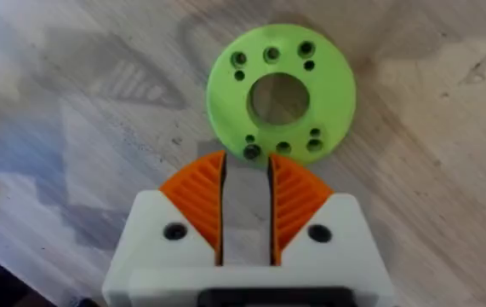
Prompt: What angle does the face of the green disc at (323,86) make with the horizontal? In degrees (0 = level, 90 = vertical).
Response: 4°

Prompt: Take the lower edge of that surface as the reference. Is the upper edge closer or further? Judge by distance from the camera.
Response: closer

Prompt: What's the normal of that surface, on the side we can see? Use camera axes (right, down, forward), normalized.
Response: (-0.16, 0.42, -0.89)

